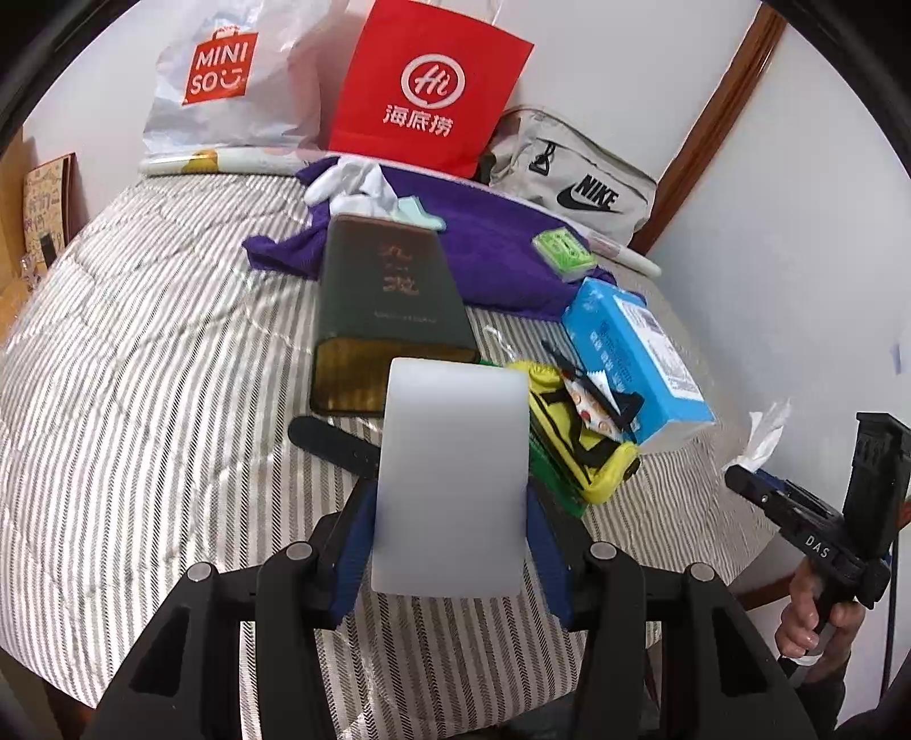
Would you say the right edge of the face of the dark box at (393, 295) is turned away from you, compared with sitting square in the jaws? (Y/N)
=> Y
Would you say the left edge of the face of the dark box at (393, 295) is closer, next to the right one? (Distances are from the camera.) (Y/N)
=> Y
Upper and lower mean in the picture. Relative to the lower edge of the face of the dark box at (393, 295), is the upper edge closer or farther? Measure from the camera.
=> Farther
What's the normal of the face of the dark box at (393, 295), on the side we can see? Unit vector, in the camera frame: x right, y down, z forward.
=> x=0.36, y=-0.63, z=-0.69
